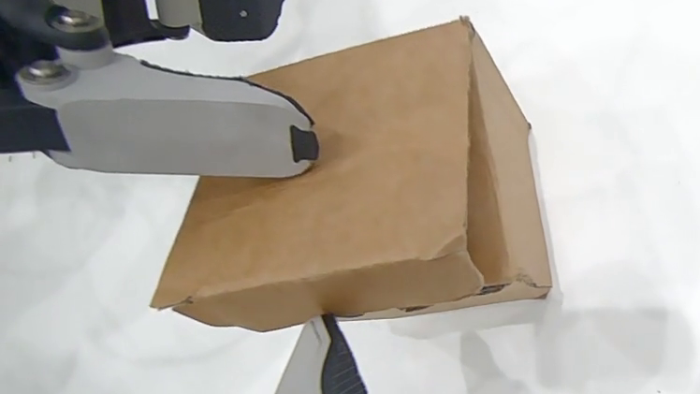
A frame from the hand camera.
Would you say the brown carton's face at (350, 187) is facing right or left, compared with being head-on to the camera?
Left
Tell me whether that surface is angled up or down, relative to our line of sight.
Up
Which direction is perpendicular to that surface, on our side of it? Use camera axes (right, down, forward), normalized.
[-0.54, -0.54, -0.65]
